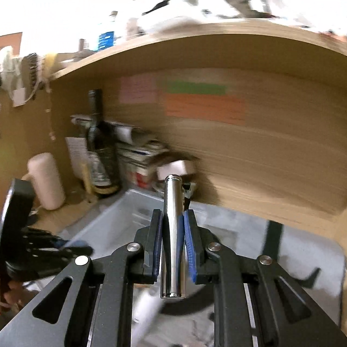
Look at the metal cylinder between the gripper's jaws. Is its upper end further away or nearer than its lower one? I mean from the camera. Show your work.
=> Ends: upper x=174, y=174; lower x=172, y=298
Axis, lower to upper (right, down, forward): (0.01, -0.71, 0.70)
Result: further away
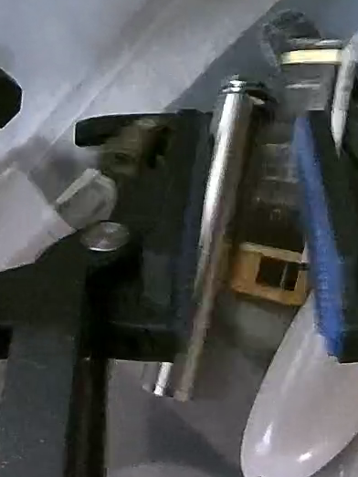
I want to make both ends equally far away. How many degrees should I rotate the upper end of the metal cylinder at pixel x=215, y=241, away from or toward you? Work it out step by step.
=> Ends: upper x=244, y=78; lower x=186, y=402
Axis, lower to upper (right, down, forward): (0.19, -0.98, 0.07)
Result: turn it 5° toward me
